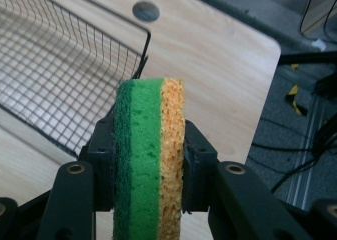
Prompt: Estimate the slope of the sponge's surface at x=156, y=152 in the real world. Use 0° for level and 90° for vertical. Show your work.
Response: Normal (right, down, forward): [0.25, -0.10, -0.96]
Up: [0.31, -0.32, -0.90]
Result: 14 degrees

